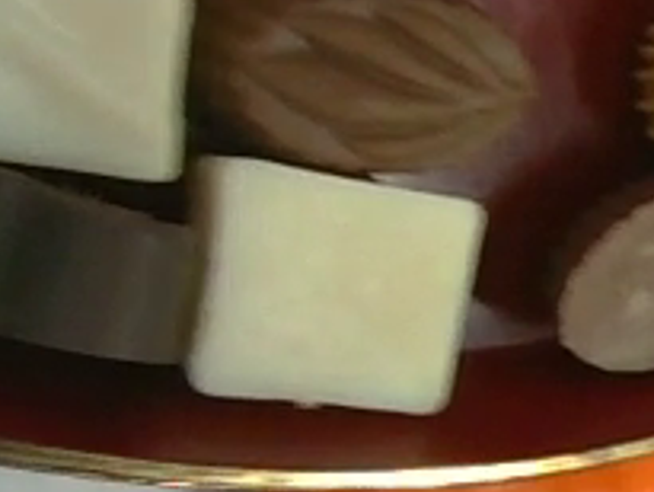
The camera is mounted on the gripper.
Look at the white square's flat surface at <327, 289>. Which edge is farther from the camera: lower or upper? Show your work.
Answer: Normal (right, down, forward): x=0.36, y=0.19, z=-0.92
Result: Lower
